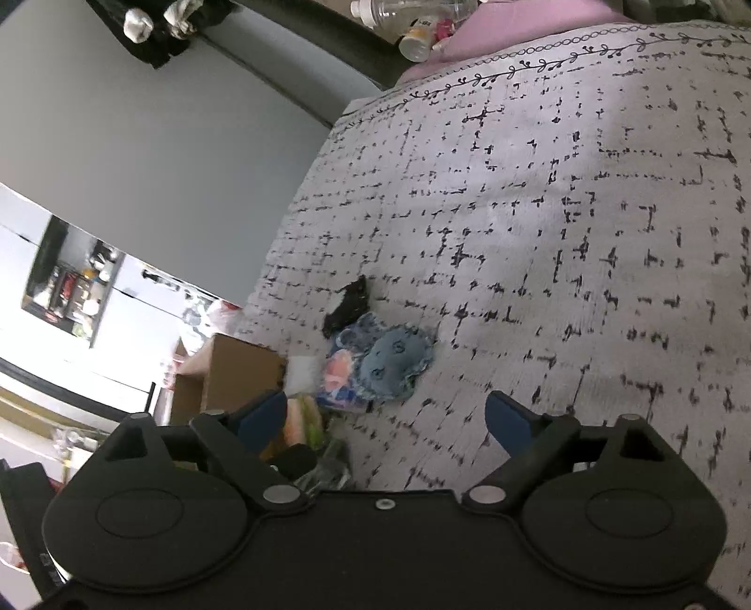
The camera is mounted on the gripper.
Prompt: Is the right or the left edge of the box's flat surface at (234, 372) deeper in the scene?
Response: Right

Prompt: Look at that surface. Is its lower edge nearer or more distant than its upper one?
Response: Nearer

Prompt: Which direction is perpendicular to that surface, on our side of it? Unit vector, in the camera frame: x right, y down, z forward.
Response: [0.63, -0.46, -0.62]

